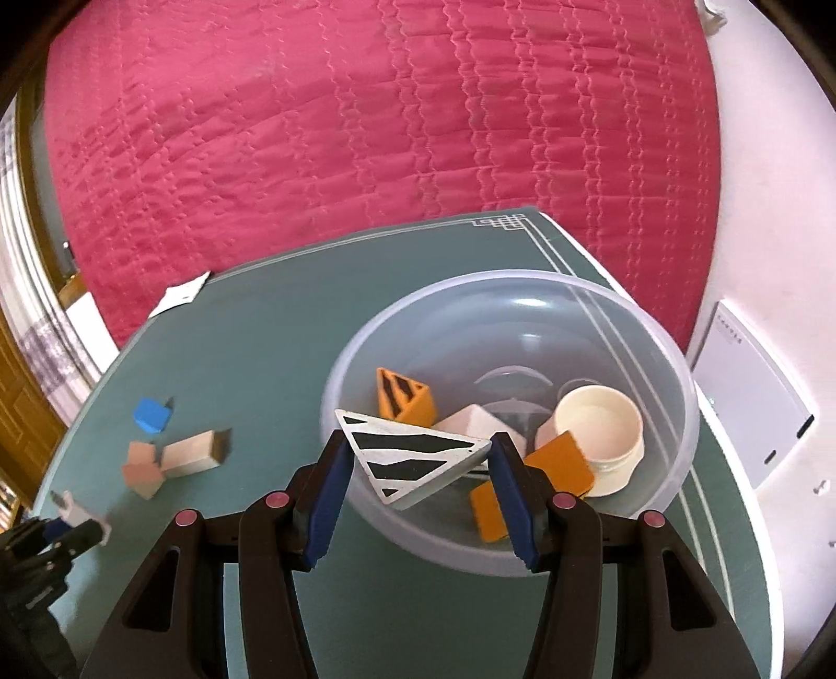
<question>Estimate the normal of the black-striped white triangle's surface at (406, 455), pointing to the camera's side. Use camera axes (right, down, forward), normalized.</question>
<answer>x=-0.03, y=-0.68, z=-0.73</answer>
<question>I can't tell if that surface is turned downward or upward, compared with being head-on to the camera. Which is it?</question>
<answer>up</answer>
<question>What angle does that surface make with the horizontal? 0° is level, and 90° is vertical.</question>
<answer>12 deg</answer>
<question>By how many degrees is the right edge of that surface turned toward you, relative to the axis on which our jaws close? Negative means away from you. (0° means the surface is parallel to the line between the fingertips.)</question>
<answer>2</answer>
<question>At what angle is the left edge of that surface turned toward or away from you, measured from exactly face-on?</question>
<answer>4 deg away</answer>
